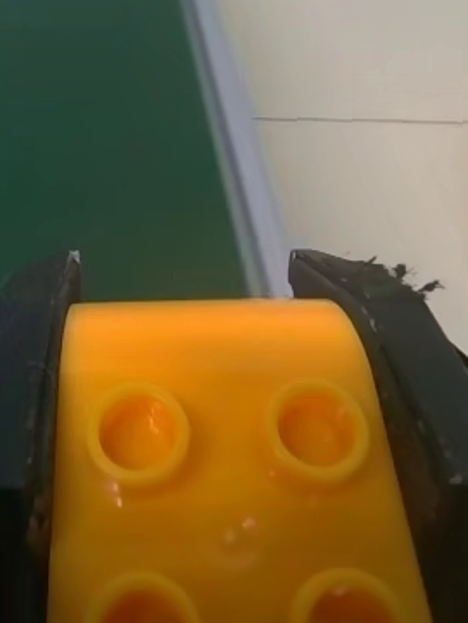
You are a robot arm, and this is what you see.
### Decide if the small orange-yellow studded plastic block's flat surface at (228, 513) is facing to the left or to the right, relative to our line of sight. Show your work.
Normal (right, down, forward): x=0.15, y=-0.33, z=-0.93
Result: Right

